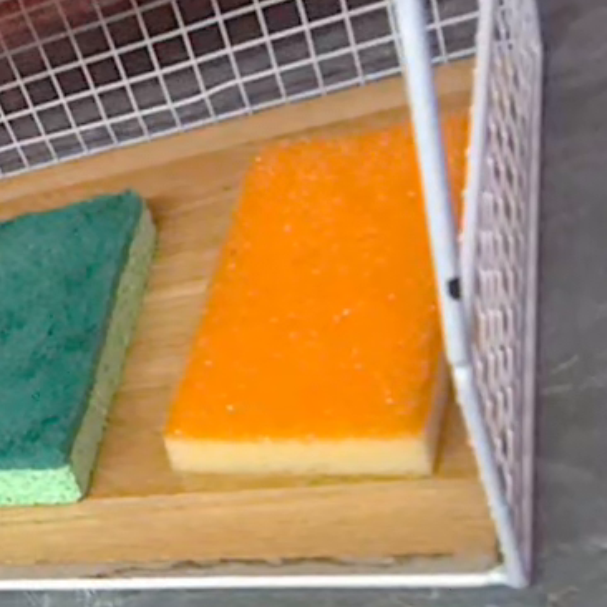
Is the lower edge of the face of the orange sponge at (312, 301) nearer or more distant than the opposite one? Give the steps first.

Normal (right, down, forward): [-0.26, -0.70, -0.67]
Result: nearer

